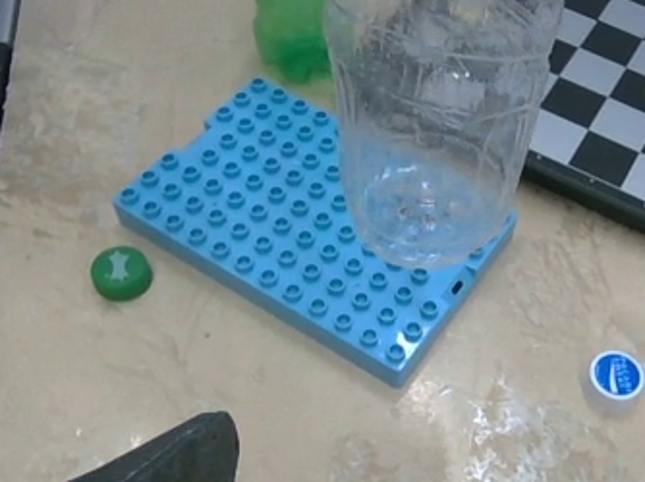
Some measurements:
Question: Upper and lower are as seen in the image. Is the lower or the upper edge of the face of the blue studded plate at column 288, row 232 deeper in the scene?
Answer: Upper

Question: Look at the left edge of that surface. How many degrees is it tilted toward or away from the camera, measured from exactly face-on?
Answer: 5 degrees away

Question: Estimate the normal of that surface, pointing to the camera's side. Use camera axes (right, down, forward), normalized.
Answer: [-0.03, -0.61, -0.79]

